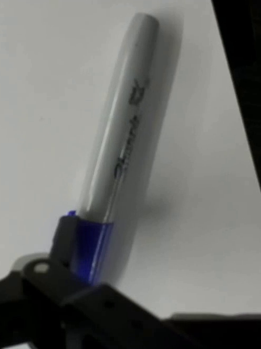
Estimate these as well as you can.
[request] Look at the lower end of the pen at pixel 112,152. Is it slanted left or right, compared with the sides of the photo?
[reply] left
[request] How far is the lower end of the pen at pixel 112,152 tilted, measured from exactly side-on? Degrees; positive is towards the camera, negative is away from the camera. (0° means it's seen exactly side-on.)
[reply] -1
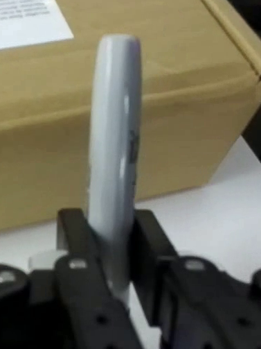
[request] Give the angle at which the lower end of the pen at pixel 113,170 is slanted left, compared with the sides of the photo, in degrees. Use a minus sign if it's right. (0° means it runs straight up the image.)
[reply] 2
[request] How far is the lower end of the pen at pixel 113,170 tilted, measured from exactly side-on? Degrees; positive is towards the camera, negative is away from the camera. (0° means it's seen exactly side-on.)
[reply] -7
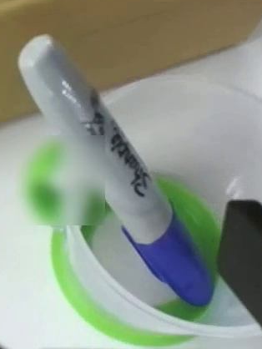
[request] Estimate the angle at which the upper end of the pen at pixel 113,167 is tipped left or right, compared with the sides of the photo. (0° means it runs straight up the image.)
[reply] 34 deg left
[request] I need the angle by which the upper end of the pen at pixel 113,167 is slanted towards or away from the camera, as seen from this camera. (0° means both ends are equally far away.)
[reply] 43 deg towards
